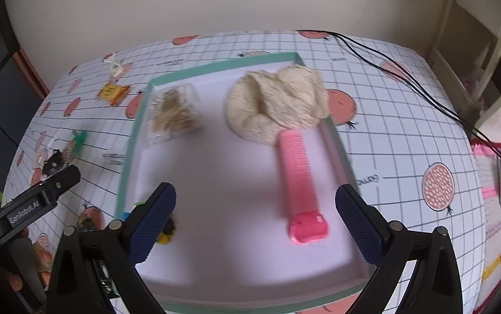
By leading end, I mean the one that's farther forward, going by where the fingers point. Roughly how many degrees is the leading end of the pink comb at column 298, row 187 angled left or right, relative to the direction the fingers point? 5° left
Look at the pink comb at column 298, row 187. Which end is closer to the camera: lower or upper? the lower end
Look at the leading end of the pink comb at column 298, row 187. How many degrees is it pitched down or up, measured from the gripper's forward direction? 36° up
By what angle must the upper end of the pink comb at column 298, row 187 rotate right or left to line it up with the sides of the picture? turn it 10° right
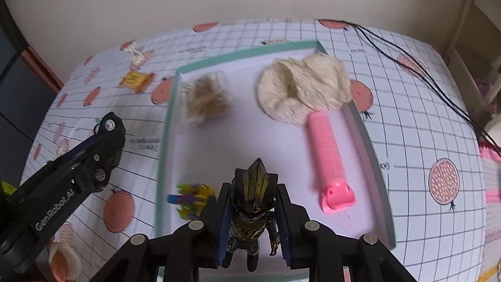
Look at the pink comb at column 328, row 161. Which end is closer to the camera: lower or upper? the lower end
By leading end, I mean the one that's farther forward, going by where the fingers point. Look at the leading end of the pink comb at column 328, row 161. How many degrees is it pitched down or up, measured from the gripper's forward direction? 44° up
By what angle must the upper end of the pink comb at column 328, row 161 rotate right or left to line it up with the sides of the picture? turn it 15° right
